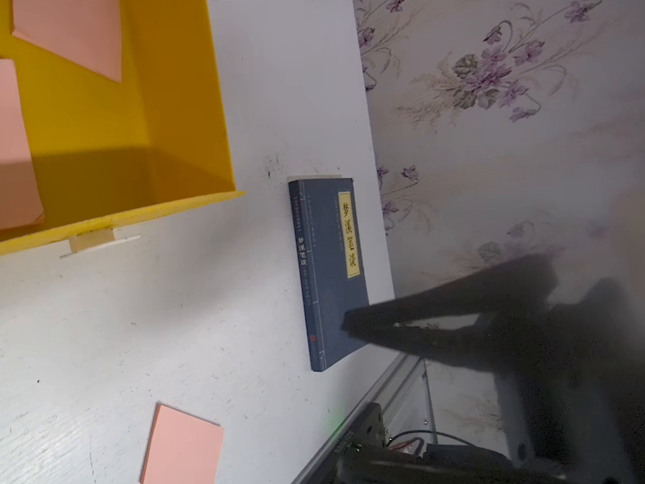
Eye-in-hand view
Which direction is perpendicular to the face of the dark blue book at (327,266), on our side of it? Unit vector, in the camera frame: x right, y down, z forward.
x=0.90, y=-0.13, z=-0.41
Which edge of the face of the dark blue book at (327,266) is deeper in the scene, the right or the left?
Right.
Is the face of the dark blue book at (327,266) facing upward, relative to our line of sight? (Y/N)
Y
